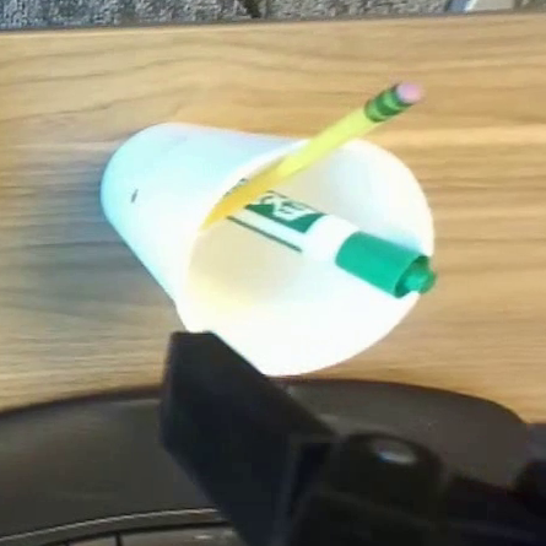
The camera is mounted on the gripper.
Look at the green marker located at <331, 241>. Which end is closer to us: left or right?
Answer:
The right end
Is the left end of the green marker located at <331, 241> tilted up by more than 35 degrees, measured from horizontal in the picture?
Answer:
Nope
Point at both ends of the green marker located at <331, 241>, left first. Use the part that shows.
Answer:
<240, 199> and <431, 287>
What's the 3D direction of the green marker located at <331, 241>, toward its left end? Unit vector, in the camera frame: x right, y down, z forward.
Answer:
[-0.77, -0.46, 0.45]
